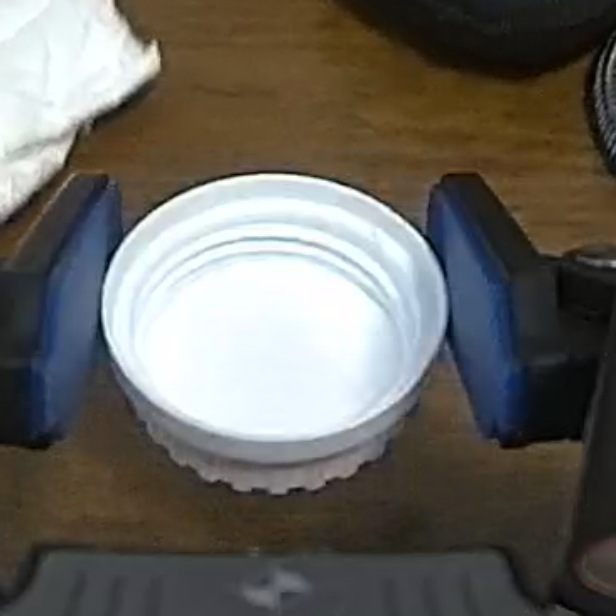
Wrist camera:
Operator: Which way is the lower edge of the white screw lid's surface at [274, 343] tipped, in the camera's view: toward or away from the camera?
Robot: Toward the camera
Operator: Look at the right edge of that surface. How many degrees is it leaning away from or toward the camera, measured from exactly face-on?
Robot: Away from the camera by 1 deg
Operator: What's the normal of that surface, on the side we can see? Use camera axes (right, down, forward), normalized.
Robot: (0.03, -0.49, -0.87)
